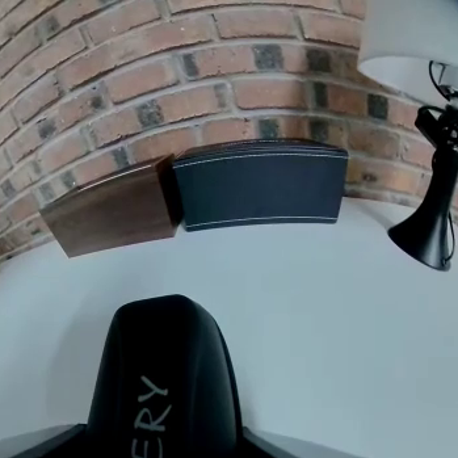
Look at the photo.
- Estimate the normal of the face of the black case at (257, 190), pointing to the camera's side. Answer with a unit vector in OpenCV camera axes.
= [0.05, 0.48, -0.88]
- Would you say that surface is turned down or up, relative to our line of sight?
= Down.
